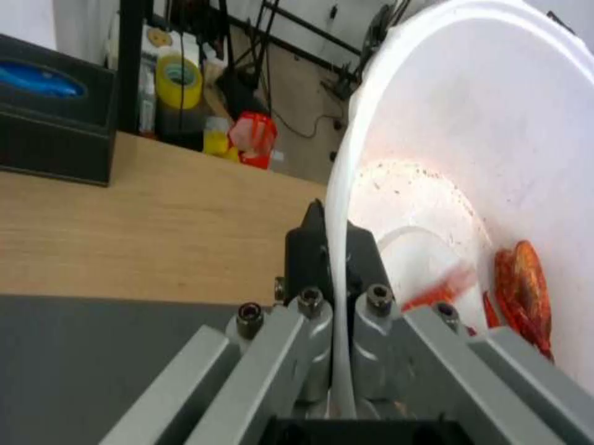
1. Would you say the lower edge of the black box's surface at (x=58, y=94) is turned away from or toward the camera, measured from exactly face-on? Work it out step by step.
Normal (right, down, forward): x=0.43, y=-0.60, z=-0.67
Result: Toward.
